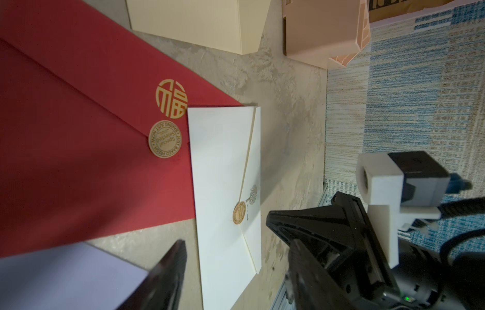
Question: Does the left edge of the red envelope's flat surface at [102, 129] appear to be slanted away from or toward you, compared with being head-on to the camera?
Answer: Toward.

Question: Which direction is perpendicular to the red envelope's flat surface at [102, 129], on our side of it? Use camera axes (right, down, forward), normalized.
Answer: [0.81, 0.11, -0.58]

